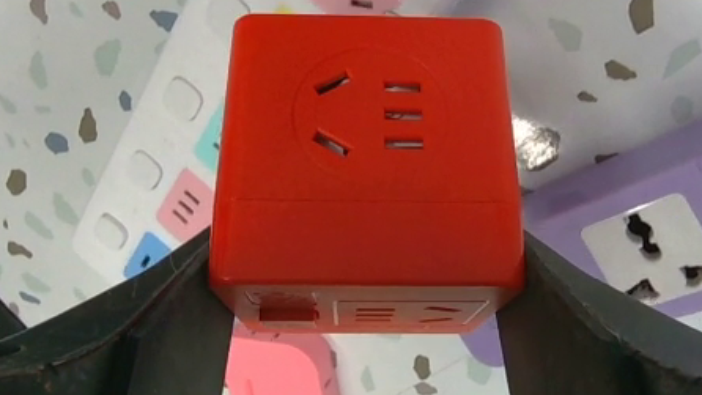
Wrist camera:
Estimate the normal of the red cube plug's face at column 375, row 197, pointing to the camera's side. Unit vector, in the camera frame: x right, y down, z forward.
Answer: [0.02, -0.37, -0.93]
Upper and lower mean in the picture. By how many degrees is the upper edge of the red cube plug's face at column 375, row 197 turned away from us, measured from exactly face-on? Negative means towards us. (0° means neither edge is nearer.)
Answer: 22
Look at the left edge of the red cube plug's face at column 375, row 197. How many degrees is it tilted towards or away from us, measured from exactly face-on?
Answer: 4° towards
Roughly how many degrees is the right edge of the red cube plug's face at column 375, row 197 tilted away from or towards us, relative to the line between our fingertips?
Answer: 3° away
